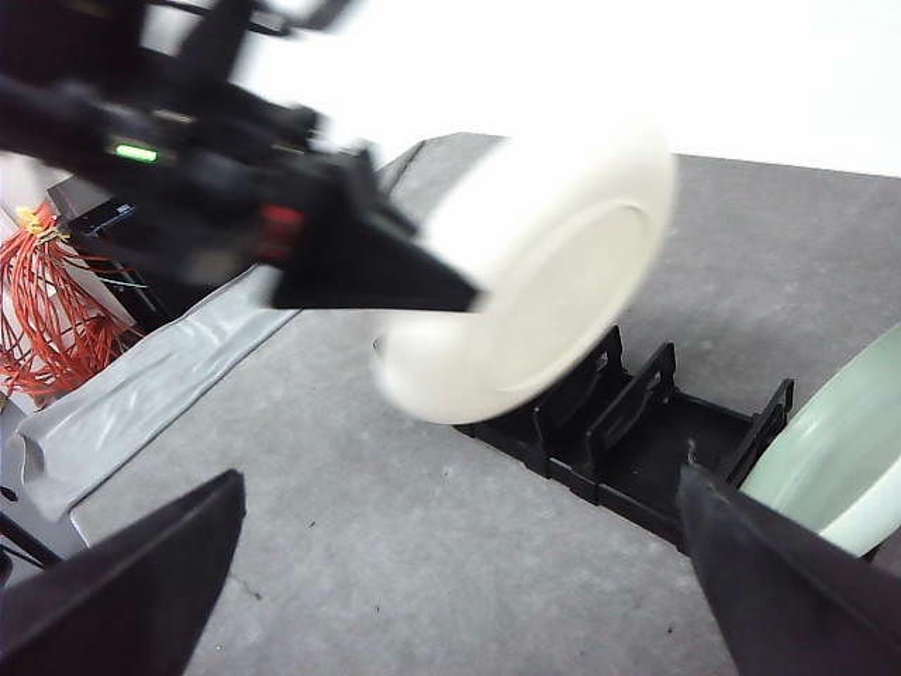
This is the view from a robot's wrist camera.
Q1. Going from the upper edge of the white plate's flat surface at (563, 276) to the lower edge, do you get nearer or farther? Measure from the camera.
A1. farther

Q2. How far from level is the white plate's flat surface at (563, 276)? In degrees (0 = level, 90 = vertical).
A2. 74 degrees

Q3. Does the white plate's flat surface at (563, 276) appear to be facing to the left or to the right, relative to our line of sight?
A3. to the right

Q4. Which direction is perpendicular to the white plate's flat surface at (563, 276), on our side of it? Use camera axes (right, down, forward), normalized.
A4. (0.63, 0.57, -0.54)

